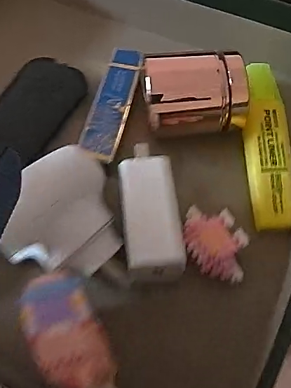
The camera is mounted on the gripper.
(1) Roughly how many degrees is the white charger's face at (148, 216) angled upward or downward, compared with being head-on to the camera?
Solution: 18° upward
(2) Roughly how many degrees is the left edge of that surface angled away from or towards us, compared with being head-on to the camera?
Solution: 4° away from us
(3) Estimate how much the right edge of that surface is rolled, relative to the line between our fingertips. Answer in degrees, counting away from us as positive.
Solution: -4
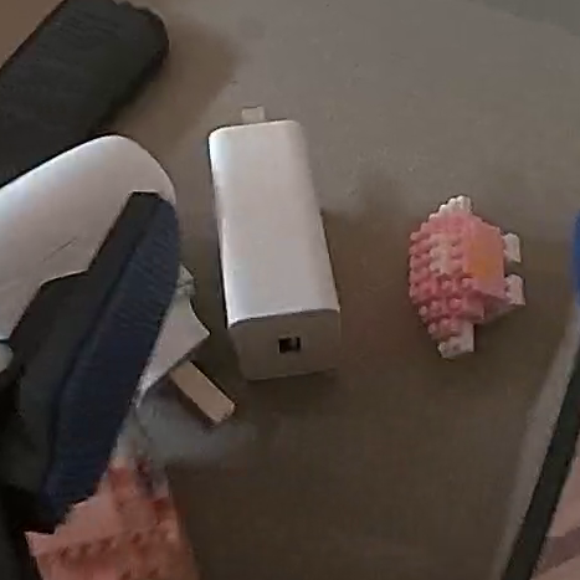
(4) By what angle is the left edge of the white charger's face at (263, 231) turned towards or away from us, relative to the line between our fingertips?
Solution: 2° towards us
